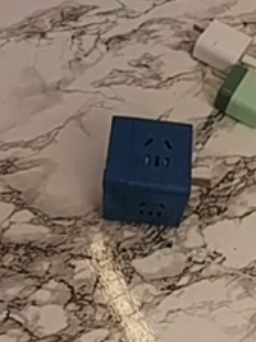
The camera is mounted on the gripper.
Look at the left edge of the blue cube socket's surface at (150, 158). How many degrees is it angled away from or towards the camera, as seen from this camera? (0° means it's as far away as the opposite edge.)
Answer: Towards by 7°
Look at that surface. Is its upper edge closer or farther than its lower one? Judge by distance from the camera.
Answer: Farther
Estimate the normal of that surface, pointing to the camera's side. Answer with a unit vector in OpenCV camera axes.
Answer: [0.07, -0.47, -0.88]
